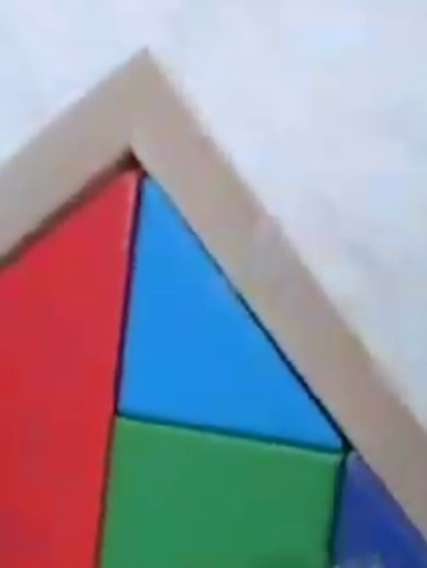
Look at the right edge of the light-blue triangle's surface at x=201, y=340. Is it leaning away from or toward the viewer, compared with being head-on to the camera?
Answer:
Toward.
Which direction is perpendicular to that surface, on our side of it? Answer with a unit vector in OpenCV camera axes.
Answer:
(-0.24, -0.04, -0.97)
